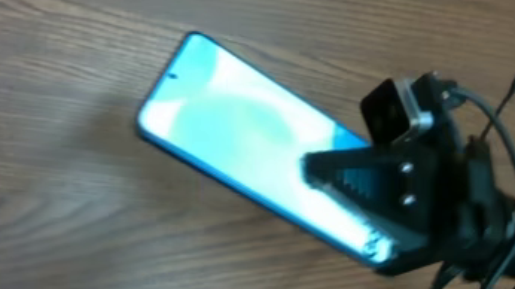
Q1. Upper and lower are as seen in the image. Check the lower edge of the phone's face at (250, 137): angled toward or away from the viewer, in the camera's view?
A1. toward the viewer

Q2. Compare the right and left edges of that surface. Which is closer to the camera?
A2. the left edge

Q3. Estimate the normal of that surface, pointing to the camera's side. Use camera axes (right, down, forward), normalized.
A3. [0.42, -0.34, -0.84]

